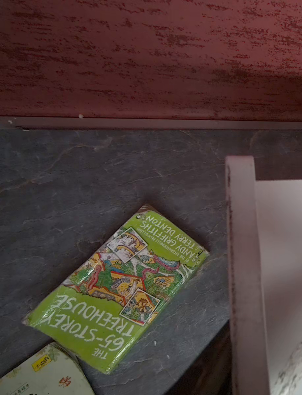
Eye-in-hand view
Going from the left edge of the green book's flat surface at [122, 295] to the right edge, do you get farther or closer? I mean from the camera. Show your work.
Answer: Normal (right, down, forward): [-0.29, -0.27, -0.92]
Result: Closer.
